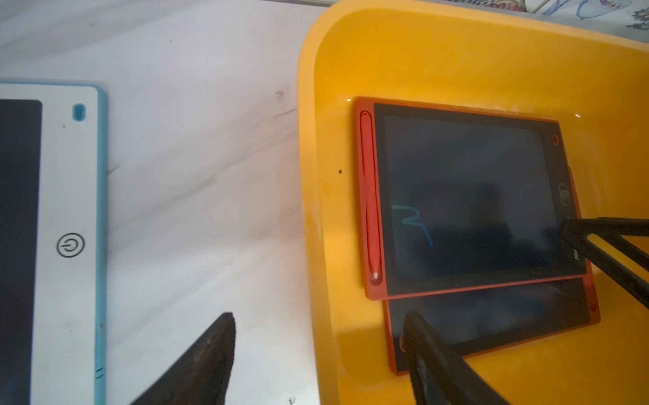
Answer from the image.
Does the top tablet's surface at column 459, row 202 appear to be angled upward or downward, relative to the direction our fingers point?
Upward
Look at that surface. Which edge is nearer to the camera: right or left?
The left edge
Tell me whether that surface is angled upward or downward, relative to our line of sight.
Upward
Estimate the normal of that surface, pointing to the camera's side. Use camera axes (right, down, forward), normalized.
[0.27, -0.12, -0.96]
